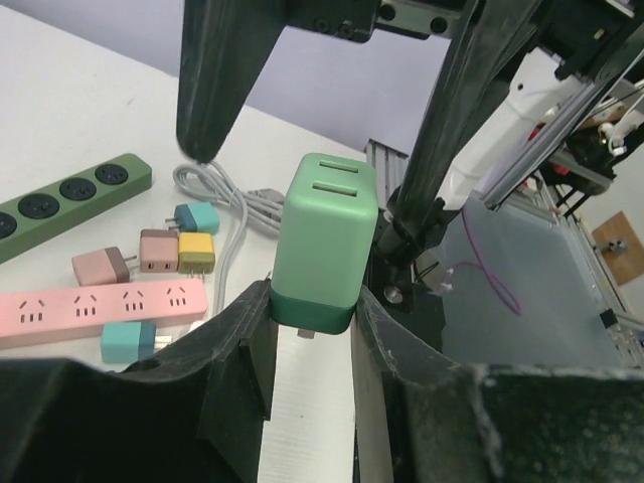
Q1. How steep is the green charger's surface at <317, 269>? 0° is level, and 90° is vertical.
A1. 75°

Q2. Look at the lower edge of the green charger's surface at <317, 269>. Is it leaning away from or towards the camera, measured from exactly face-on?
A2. away from the camera

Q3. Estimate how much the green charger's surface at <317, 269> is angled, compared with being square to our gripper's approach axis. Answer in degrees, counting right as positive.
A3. -6

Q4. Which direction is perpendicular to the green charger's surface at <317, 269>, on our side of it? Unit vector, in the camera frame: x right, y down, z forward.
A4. [-0.12, 0.48, -0.87]

